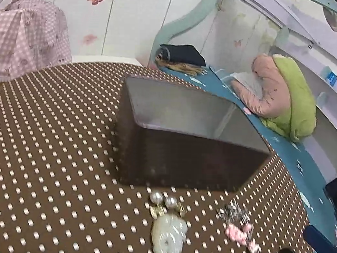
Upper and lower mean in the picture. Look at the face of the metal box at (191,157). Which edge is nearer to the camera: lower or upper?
upper
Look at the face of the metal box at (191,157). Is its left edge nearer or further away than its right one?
nearer
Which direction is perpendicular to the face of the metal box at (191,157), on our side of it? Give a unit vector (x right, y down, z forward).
x=0.22, y=0.61, z=-0.76
